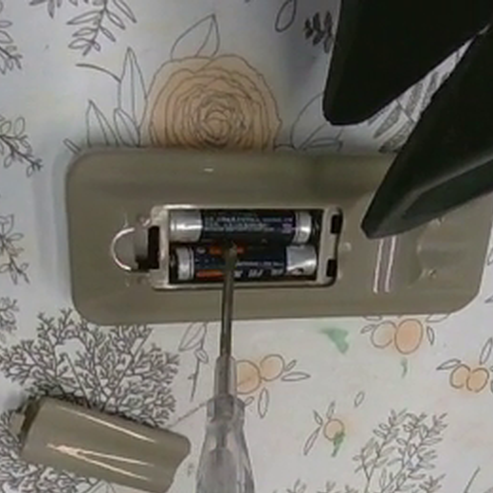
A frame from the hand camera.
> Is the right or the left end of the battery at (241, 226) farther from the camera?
right
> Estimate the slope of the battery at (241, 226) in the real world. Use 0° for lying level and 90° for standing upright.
0 deg
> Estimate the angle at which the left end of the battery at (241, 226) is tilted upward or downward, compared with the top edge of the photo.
up by 2 deg
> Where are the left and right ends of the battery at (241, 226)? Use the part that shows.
(167, 223) and (315, 228)
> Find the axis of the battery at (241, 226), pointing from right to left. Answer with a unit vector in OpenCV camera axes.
[-0.97, -0.03, -0.26]
